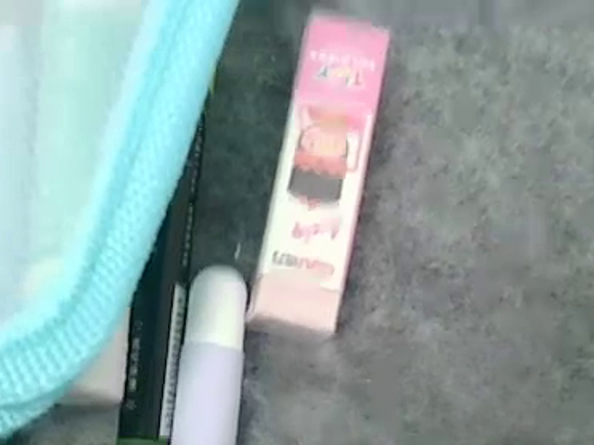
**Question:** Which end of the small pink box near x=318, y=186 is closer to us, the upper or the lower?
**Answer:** Lower

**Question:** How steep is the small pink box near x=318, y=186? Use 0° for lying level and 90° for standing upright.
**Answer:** 0°

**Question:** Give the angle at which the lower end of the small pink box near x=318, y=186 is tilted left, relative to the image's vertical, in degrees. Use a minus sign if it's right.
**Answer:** 12

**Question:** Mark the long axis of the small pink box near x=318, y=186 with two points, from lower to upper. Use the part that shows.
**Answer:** x=288, y=334 and x=353, y=17

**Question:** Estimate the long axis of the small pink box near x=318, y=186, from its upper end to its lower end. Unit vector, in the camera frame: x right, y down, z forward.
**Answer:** (-0.18, 0.91, -0.36)

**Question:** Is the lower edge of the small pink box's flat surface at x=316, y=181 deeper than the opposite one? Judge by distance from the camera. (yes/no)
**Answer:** No

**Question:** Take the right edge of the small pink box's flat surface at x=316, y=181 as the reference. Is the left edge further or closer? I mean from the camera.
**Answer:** Closer

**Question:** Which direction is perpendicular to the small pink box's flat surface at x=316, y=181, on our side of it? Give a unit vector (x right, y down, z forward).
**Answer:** (0.21, -0.32, -0.92)

